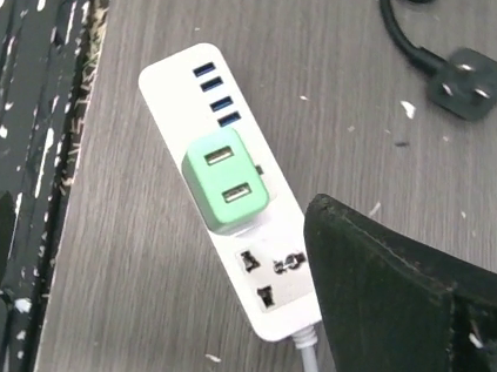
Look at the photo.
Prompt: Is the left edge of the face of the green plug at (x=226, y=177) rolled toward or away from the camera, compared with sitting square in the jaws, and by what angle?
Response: away by 3°

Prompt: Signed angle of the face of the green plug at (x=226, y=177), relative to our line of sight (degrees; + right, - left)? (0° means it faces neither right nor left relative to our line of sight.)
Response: 4

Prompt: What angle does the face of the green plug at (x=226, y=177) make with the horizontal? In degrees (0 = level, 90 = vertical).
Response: 2°

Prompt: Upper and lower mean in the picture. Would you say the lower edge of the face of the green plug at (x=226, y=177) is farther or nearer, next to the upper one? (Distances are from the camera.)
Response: nearer

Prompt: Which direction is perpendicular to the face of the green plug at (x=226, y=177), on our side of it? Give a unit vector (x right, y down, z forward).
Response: x=0.11, y=-0.15, z=-0.98

